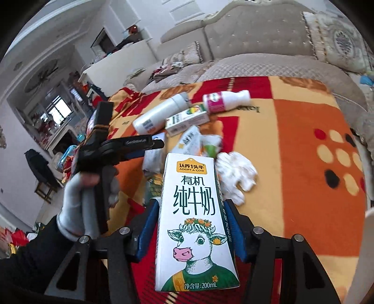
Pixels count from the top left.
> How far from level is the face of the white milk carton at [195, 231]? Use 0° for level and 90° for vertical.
30°
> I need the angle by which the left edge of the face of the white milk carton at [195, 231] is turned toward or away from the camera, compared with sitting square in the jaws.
toward by 5°
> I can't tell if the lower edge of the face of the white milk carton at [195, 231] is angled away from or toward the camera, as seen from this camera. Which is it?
toward
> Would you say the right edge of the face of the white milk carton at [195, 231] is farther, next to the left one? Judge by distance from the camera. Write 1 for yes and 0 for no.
1
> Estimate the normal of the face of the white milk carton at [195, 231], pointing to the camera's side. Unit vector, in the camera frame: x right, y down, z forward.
(0.09, -0.83, -0.56)
